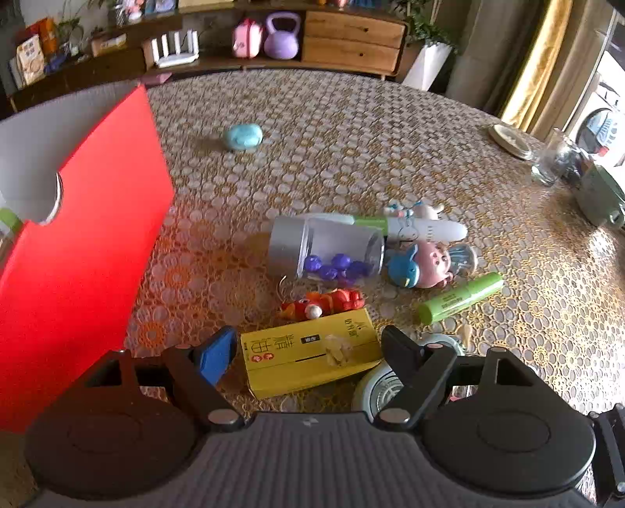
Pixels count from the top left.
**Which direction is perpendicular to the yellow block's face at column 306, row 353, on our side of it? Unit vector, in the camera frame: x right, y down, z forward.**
[0.10, -0.56, -0.83]

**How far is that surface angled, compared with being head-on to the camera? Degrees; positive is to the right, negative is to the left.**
5

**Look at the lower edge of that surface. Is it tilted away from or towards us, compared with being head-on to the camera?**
towards

